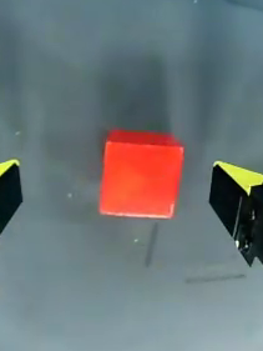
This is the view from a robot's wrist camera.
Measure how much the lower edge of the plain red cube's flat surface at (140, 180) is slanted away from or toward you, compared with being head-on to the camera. 20° away from me
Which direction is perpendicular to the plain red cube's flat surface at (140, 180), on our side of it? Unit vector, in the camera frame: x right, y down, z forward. x=0.04, y=0.33, z=-0.94
